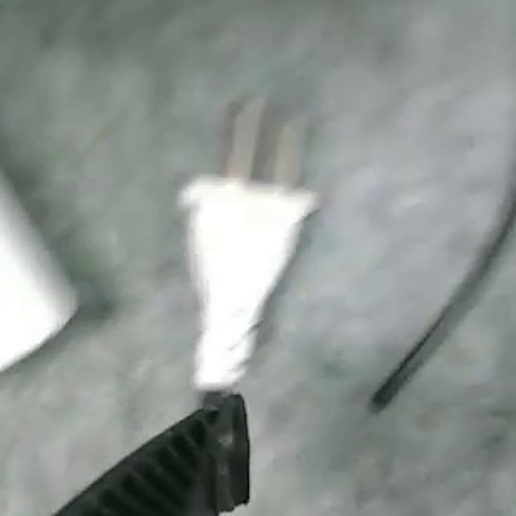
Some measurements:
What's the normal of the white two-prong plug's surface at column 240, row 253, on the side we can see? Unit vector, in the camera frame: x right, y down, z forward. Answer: x=0.08, y=0.18, z=-0.98
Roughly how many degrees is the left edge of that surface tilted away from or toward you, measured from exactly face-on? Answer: toward by 3°
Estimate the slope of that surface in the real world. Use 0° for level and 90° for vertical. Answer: 0°
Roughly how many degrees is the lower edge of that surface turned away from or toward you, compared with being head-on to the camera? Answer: away by 10°
